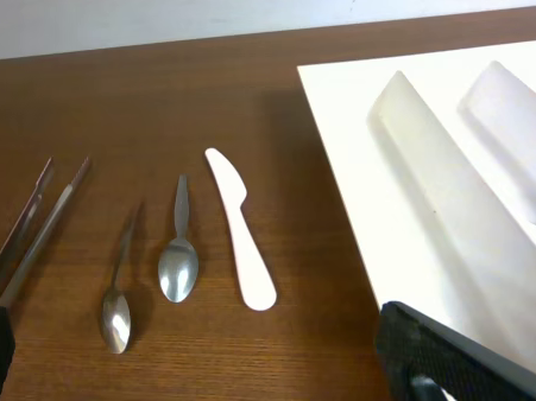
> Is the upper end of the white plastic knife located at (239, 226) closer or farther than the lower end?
Farther.
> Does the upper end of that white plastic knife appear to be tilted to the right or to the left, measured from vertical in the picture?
To the left.
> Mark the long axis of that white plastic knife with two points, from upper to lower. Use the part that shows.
(218, 146) and (261, 311)
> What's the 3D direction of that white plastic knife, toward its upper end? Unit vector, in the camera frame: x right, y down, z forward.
x=-0.24, y=-0.70, z=0.67
